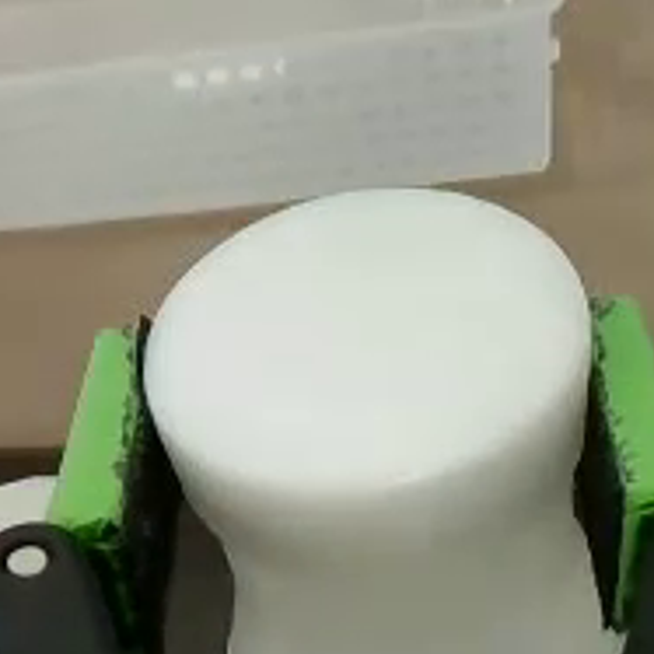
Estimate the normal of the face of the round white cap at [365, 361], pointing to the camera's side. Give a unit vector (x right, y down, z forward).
[-0.13, -0.69, -0.71]
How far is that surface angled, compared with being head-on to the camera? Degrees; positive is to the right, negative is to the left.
-8
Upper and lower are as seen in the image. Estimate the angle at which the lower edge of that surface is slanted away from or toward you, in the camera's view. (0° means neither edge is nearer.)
42 degrees toward.
